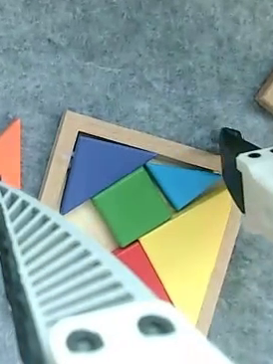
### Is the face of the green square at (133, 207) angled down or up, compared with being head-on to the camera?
down

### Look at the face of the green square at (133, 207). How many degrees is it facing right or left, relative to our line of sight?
right by 20°

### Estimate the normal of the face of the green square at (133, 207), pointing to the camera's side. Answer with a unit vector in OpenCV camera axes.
(0.34, 0.16, -0.93)

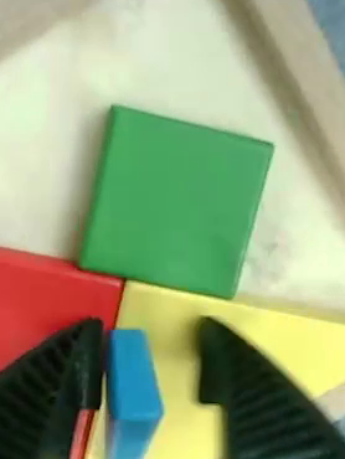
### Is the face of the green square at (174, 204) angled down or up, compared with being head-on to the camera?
down

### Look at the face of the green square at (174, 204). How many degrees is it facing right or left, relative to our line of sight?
right by 8°

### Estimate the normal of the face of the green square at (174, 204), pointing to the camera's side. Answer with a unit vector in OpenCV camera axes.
(0.13, 0.21, -0.97)

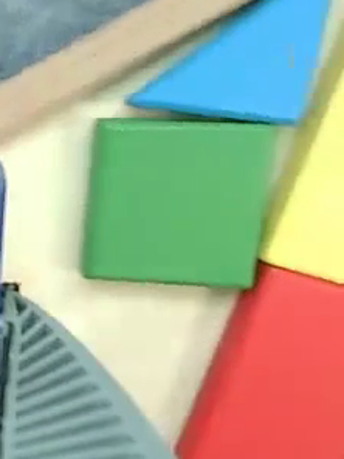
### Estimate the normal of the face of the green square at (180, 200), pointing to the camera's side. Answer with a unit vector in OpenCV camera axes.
(0.26, 0.21, -0.94)

